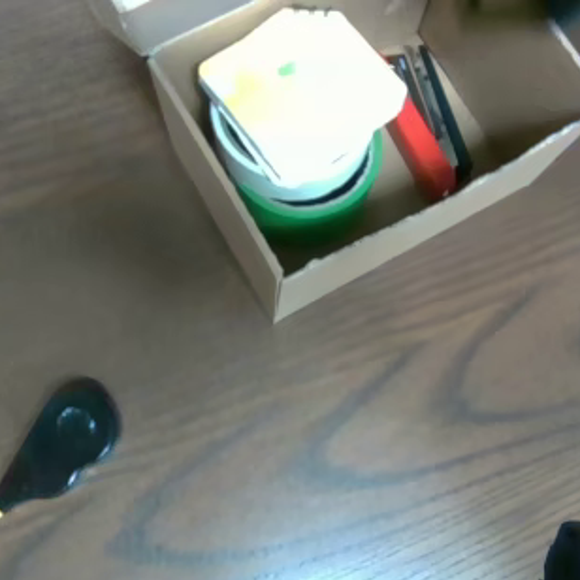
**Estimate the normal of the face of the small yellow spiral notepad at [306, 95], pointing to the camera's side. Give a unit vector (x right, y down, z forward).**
(-0.02, -0.29, -0.96)

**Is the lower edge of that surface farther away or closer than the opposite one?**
Closer.

